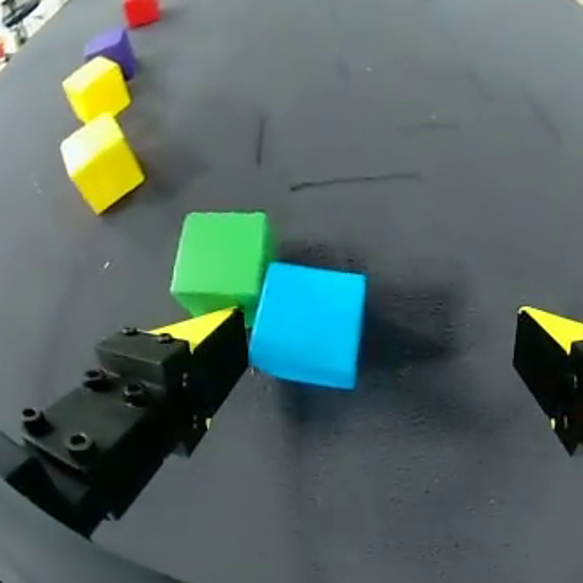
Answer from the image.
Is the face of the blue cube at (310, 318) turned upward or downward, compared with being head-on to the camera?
Upward.

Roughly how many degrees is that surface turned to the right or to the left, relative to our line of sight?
To the left by 5 degrees.

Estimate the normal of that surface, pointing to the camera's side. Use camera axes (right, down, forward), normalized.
x=-0.12, y=-0.37, z=-0.92

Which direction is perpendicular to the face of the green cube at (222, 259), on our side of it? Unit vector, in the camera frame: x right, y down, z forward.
x=-0.12, y=-0.41, z=-0.90

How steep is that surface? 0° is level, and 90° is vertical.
2 degrees.

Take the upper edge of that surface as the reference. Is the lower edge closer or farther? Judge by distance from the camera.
Closer.

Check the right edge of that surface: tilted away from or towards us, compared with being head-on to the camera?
Towards us.

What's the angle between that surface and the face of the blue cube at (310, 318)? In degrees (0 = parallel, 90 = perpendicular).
2 degrees.

